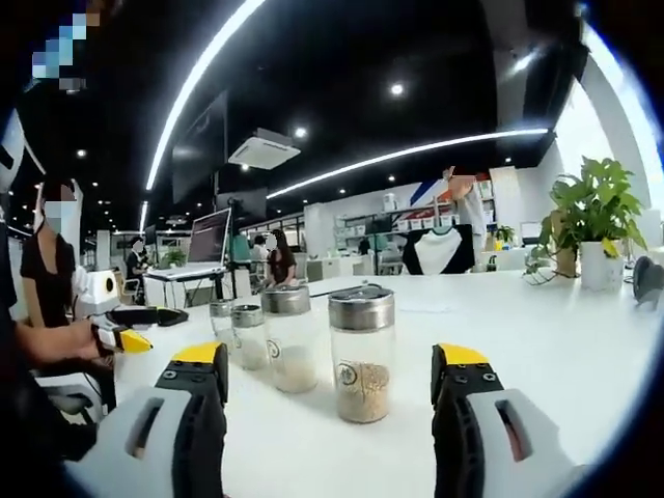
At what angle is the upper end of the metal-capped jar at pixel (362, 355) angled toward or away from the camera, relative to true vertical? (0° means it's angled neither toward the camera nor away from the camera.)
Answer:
1 deg toward
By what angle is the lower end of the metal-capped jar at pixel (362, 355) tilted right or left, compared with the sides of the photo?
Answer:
2 deg right
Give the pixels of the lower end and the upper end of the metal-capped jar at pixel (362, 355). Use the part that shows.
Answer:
(364, 423) and (359, 286)
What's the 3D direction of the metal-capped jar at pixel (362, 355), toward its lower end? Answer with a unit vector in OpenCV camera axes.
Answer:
(0.08, 1.00, -0.01)
